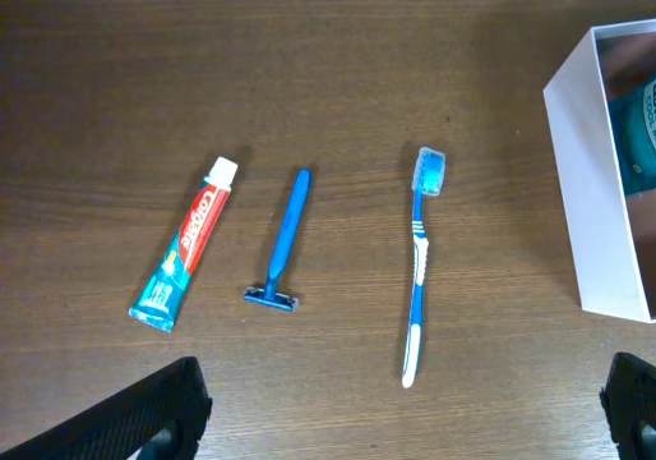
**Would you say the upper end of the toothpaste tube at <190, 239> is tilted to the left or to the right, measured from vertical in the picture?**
right

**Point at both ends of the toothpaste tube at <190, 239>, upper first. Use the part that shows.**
<228, 160> and <148, 326>

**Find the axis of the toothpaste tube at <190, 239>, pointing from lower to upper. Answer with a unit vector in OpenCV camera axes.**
(0.42, -0.91, -0.02)

